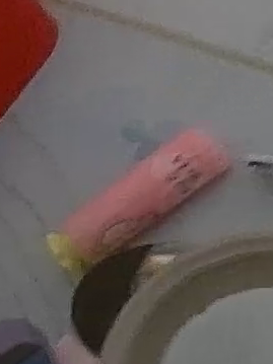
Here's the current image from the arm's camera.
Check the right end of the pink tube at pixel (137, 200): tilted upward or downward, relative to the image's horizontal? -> up
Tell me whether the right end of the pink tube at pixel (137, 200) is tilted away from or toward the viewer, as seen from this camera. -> toward
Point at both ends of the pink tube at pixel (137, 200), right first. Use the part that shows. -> (217, 140) and (57, 261)
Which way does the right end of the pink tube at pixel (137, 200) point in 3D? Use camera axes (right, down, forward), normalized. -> (0.79, -0.60, -0.13)
